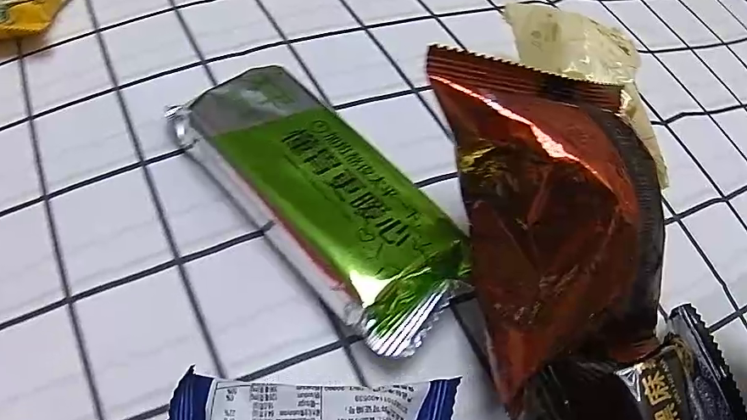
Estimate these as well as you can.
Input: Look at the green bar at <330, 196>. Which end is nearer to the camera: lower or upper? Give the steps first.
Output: Ends: lower <446, 325>; upper <210, 72>
Axis, upper to lower (right, down, forward): [0.63, 0.67, -0.38]
Result: lower
